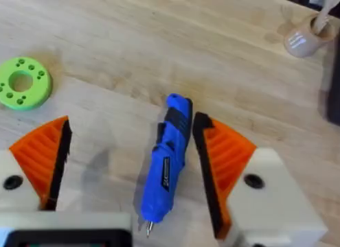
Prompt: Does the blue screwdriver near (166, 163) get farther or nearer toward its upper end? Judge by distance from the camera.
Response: farther

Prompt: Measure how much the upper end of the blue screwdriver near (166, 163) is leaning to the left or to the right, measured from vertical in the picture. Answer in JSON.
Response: {"direction": "right", "degrees": 15}

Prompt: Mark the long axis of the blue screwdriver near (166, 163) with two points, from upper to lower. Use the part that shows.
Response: (185, 96) and (147, 237)

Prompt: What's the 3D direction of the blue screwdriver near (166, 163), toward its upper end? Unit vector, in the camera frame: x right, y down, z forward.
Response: (0.25, -0.91, 0.33)

